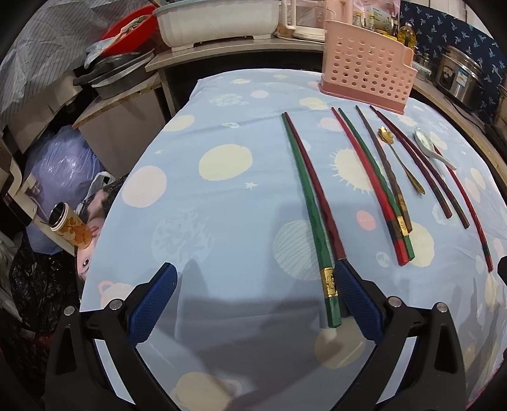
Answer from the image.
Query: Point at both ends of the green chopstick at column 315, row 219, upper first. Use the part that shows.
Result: column 283, row 114 and column 335, row 327
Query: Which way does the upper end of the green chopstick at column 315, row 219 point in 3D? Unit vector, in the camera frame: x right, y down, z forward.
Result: [-0.04, -0.81, 0.59]
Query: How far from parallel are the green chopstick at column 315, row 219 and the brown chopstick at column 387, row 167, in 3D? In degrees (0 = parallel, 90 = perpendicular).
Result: 12 degrees
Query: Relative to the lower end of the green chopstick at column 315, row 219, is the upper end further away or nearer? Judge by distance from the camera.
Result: Further away
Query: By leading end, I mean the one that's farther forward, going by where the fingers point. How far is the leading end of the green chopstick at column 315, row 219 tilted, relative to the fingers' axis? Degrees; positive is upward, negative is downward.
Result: 39
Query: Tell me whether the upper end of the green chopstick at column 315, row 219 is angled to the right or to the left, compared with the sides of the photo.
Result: To the left
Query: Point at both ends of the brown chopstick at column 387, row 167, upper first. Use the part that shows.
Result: column 355, row 105 and column 409, row 232
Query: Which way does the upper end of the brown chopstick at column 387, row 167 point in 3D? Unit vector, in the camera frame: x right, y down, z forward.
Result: [0.17, -0.79, 0.58]
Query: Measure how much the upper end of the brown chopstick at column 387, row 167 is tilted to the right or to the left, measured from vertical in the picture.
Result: 23 degrees to the left
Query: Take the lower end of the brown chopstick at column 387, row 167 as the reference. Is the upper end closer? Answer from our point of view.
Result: No
